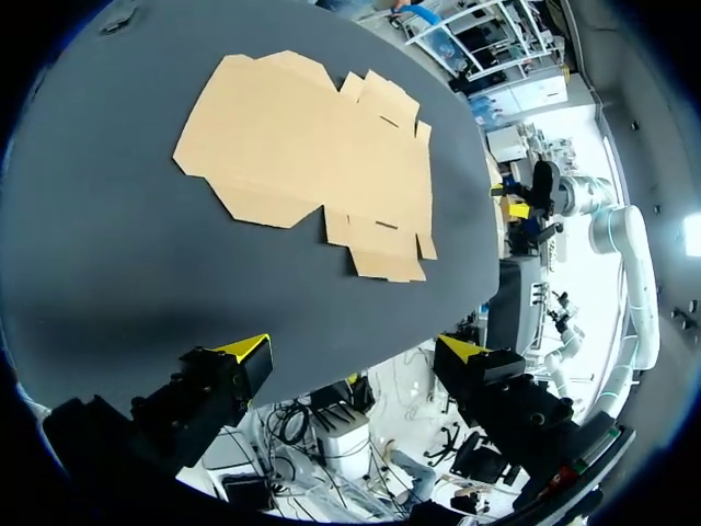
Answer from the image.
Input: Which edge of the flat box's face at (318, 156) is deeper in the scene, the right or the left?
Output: Right.
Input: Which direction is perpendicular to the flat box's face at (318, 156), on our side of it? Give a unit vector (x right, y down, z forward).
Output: (0.61, -0.02, -0.79)
